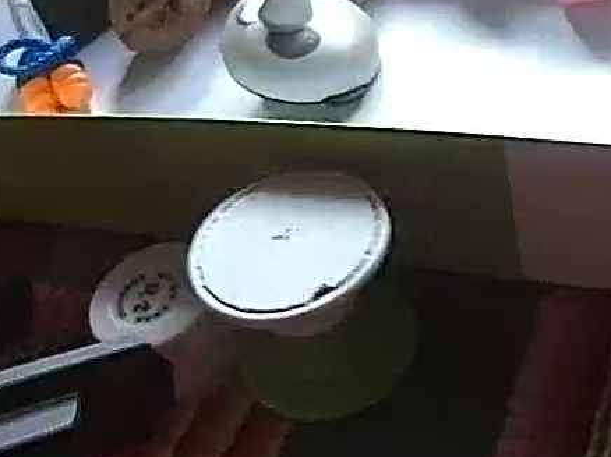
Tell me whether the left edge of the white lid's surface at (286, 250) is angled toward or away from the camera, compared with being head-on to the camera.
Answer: Away from the camera
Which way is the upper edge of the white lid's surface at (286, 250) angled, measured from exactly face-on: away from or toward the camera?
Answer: Away from the camera
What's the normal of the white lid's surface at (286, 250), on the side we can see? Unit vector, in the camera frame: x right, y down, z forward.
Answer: (-0.27, -0.70, -0.67)
